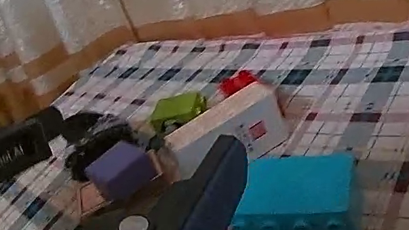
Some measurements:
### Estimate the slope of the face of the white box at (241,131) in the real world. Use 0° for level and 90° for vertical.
89°

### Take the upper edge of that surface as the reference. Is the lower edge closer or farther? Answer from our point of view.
Farther

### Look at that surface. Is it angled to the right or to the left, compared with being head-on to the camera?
To the right

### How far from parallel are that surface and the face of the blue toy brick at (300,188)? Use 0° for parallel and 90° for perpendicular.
87°

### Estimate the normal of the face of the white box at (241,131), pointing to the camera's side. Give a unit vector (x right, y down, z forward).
x=0.38, y=0.35, z=-0.86

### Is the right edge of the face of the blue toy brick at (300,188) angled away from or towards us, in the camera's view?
Towards us

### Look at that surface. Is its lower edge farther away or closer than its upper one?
Closer

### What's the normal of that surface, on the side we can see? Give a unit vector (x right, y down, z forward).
x=-0.38, y=-0.75, z=-0.54

